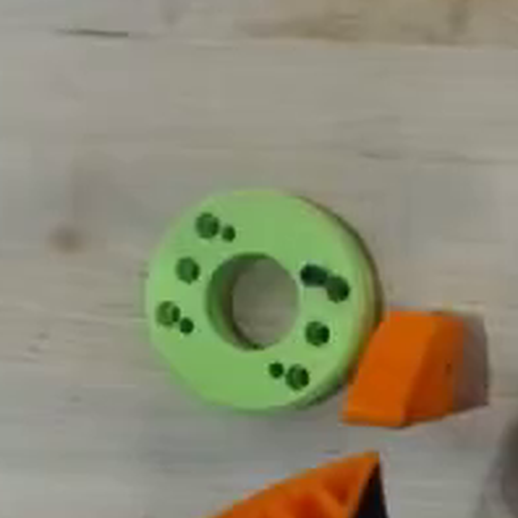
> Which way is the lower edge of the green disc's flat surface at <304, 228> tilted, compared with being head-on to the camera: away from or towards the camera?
Towards the camera
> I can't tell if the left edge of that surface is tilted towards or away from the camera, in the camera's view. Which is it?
Away from the camera
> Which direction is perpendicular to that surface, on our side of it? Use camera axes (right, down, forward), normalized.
x=-0.38, y=-0.10, z=-0.92
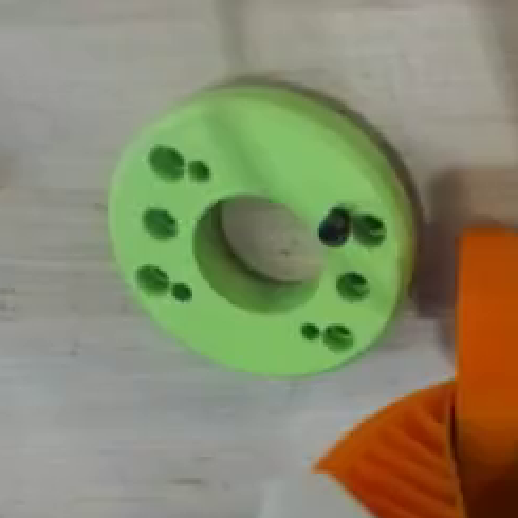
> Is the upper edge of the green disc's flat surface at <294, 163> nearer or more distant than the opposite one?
Nearer
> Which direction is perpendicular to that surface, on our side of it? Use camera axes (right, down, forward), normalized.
x=-0.29, y=0.43, z=-0.85
